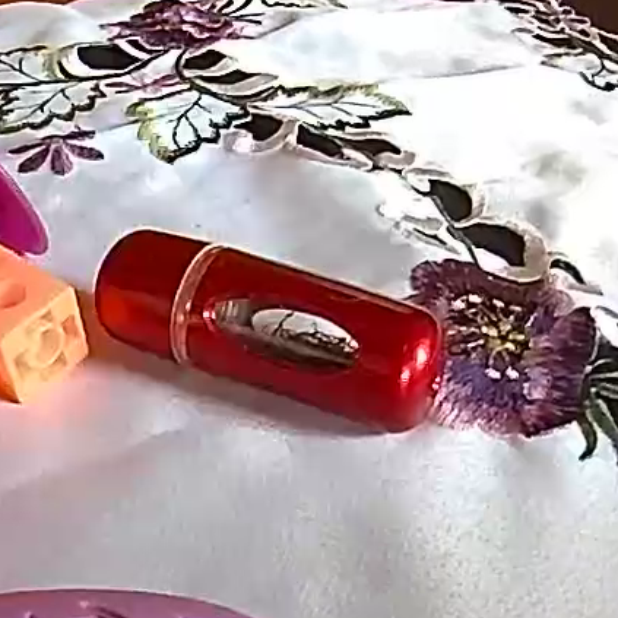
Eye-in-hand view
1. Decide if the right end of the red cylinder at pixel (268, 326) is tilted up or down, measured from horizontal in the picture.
Down.
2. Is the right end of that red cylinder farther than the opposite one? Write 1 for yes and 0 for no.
0
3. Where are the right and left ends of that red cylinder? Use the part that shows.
(436, 384) and (97, 273)
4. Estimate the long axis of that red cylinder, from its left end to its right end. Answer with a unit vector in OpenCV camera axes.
[0.93, 0.29, -0.23]
